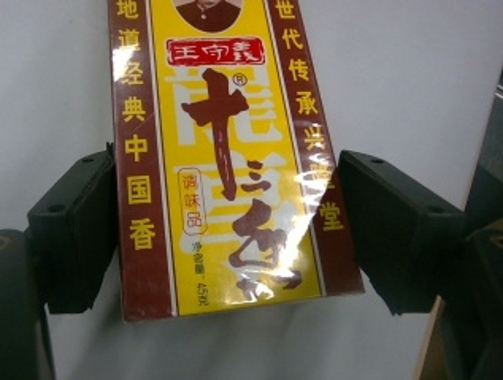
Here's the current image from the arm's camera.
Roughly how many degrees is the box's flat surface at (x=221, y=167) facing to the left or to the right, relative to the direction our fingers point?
8° to the right
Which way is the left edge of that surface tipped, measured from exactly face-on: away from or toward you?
toward me
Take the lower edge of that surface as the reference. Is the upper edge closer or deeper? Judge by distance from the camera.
deeper
